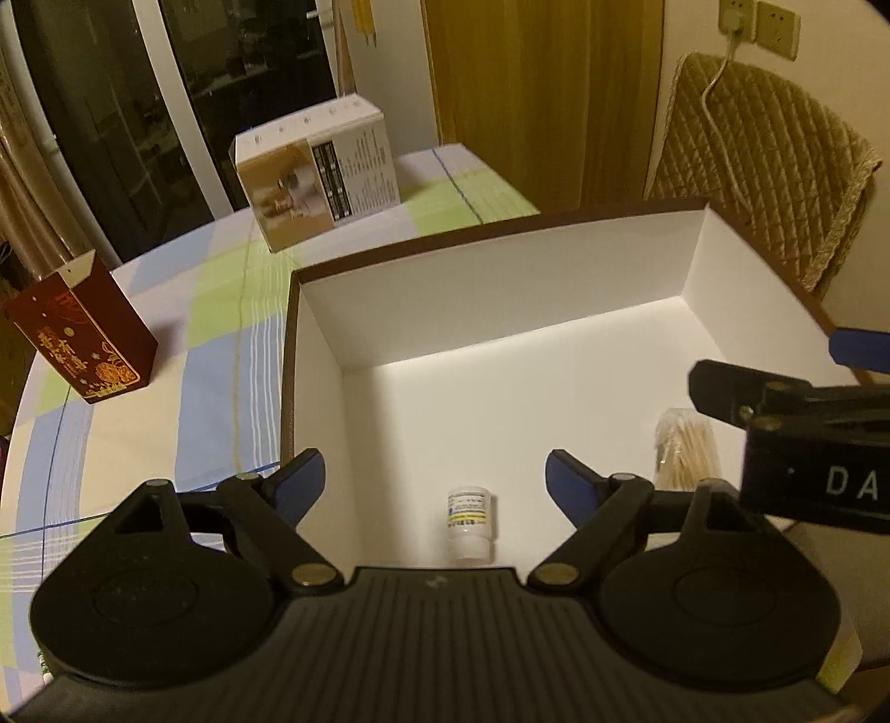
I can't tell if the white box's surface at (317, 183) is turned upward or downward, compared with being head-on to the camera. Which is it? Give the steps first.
Normal (right, down, forward): x=0.42, y=0.69, z=-0.59
Result: Down.
